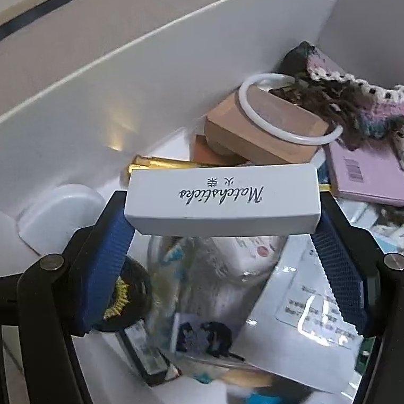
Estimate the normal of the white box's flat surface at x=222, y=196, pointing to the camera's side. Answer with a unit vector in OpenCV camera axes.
x=-0.17, y=-0.38, z=-0.91
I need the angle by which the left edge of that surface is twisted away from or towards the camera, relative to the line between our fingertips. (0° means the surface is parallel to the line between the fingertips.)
7° away.
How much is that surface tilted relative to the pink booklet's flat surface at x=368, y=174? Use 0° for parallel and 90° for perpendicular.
22°.
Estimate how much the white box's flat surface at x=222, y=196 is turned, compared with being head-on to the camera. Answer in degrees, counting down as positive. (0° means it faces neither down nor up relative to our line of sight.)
-24
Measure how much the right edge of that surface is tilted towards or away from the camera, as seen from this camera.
7° towards.
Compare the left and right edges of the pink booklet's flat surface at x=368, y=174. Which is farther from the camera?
Right.
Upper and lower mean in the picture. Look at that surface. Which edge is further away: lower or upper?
Upper.
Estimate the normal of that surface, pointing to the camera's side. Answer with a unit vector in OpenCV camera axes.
x=0.15, y=-0.55, z=-0.82
